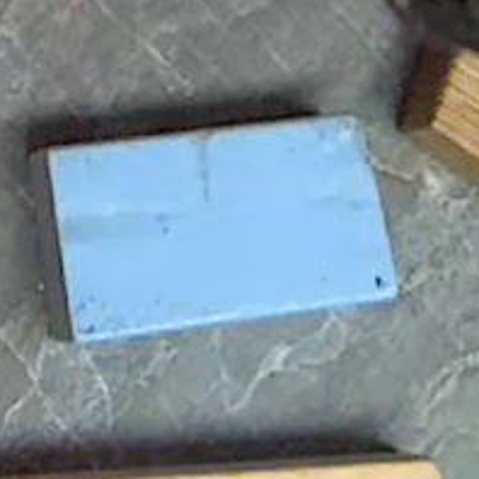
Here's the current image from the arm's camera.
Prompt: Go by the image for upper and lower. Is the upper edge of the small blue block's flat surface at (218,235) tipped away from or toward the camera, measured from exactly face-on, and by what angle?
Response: 3° away from the camera

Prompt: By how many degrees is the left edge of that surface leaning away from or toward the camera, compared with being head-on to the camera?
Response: 20° toward the camera

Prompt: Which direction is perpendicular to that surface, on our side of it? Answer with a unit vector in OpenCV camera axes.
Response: x=0.35, y=-0.05, z=-0.94

